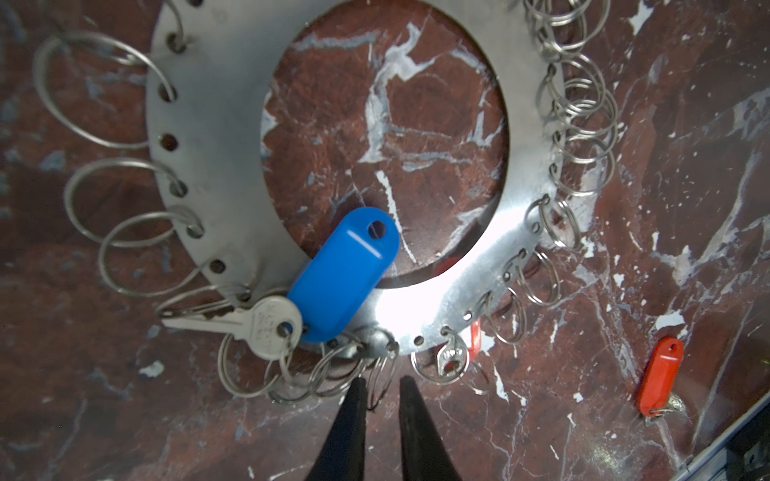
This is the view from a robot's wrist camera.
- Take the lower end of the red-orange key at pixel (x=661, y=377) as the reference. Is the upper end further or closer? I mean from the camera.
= Closer.
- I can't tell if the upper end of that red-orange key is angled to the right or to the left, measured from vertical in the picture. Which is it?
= Right.
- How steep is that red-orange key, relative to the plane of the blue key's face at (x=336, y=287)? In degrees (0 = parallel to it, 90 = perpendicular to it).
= 6°.
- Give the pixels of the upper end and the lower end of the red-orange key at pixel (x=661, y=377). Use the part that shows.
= (x=675, y=338) and (x=646, y=416)
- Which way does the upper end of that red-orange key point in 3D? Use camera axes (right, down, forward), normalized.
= [0.29, -0.95, -0.08]
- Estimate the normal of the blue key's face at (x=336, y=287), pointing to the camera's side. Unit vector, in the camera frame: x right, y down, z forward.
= [0.24, 0.25, -0.94]
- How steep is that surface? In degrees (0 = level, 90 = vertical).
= 3°.
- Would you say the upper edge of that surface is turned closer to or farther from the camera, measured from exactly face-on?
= Closer.
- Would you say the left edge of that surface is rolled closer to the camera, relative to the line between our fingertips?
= Yes.
